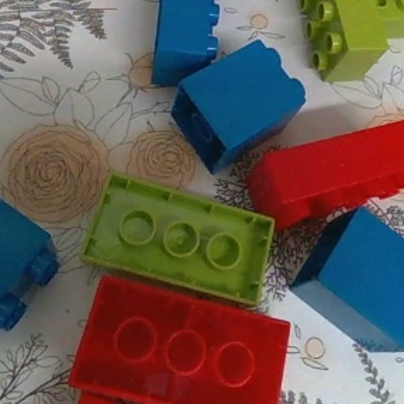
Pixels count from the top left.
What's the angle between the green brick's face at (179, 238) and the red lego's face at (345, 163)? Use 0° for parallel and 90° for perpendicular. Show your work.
Normal (right, down, forward): [0.17, -0.26, -0.95]
Other normal: [0.16, -0.22, -0.96]
Result: 2 deg
